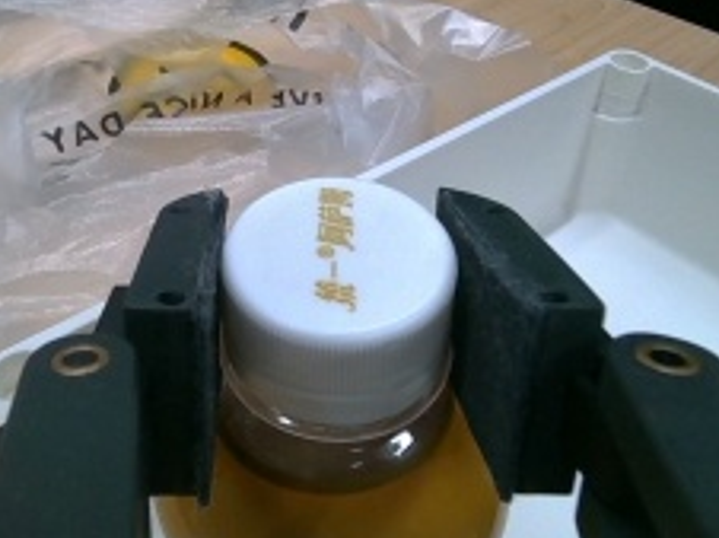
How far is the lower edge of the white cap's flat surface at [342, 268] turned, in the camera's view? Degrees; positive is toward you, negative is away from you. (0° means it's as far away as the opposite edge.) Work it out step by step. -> Normal (right, down, forward): x=0.09, y=-0.71, z=-0.70
Result: 46
